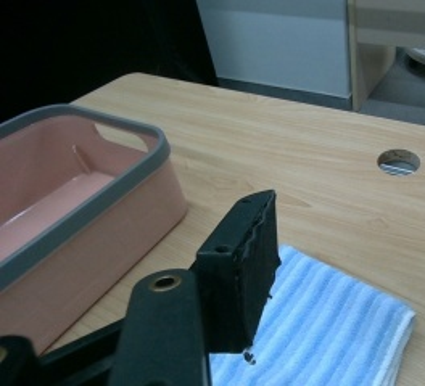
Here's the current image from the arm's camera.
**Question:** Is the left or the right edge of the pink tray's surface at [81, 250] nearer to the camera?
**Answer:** the left edge

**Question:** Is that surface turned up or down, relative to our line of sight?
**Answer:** down

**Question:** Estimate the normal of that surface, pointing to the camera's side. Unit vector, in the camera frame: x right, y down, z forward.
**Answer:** (0.76, 0.31, -0.57)

